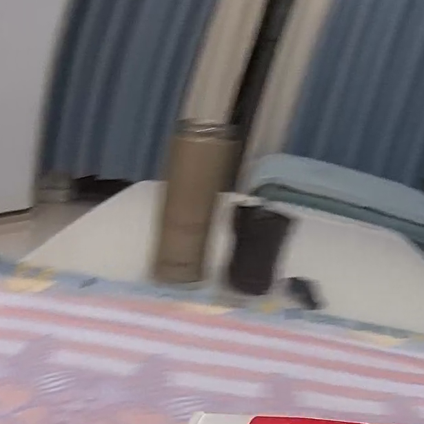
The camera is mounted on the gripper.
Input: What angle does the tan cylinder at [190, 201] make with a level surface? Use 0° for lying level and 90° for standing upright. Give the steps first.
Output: Ends: upper [207, 119]; lower [177, 285]
Axis, lower to upper (right, down, forward): (0.16, -0.96, -0.23)
Up: (0.17, -0.96, -0.22)
Result: 89°.
